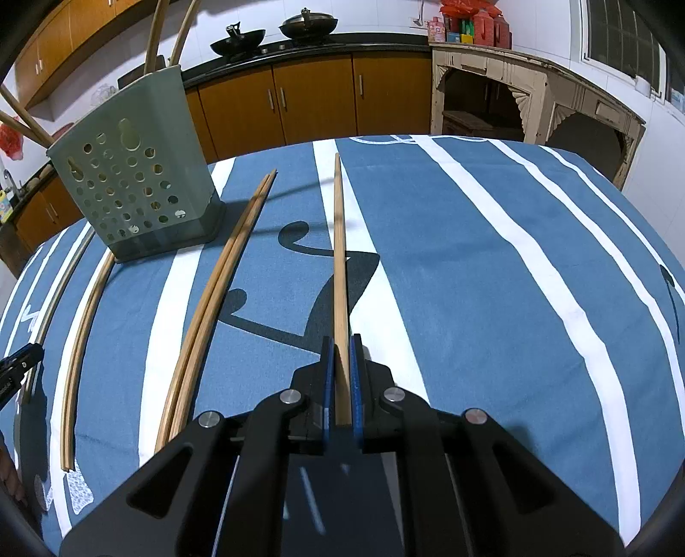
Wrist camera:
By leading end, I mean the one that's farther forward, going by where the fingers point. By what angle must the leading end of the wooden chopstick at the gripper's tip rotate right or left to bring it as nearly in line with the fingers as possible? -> turn it right by 1 deg
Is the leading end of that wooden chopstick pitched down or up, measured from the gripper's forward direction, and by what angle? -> up by 33 deg
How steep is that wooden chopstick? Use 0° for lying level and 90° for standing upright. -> 2 deg
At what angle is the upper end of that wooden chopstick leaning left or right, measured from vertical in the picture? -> left by 1 deg
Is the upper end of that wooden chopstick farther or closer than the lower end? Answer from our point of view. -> farther
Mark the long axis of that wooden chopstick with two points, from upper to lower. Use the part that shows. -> (338, 152) and (343, 424)
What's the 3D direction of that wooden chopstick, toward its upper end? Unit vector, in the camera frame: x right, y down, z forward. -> (-0.02, -0.74, 0.67)
